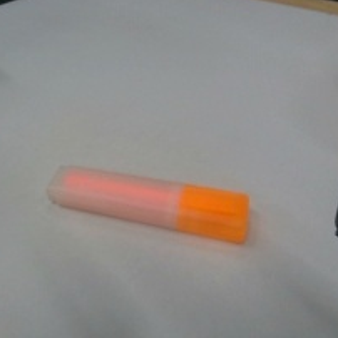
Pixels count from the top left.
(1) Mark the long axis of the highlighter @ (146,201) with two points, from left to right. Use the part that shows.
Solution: (49,180) and (248,222)
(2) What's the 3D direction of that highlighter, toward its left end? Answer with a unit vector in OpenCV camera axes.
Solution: (-0.96, -0.17, 0.22)
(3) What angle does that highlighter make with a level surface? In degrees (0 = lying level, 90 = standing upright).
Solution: 1°
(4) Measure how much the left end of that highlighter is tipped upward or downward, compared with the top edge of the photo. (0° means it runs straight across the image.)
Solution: 12° upward
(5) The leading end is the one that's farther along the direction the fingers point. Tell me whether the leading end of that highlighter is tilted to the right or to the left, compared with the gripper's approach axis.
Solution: to the left
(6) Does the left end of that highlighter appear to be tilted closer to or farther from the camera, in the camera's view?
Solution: farther from the camera
